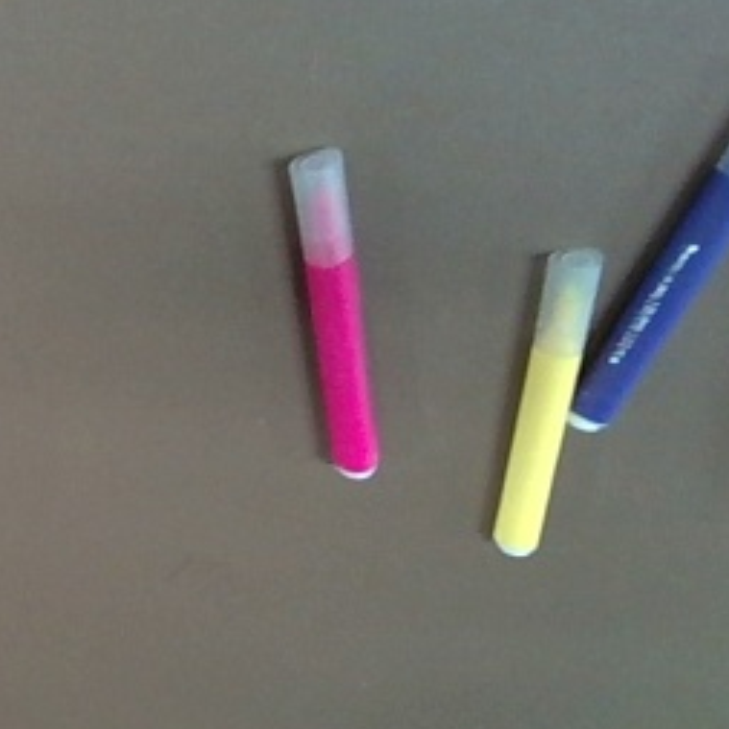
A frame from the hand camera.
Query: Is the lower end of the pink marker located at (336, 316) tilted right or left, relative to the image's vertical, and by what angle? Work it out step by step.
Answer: Ends: lower (356, 477); upper (316, 151)
Result: right by 7°
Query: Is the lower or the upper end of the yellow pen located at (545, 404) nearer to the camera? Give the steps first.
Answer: Ends: upper (579, 248); lower (512, 555)
Axis, lower to upper (right, down, forward): x=0.06, y=-0.84, z=-0.54
Result: upper
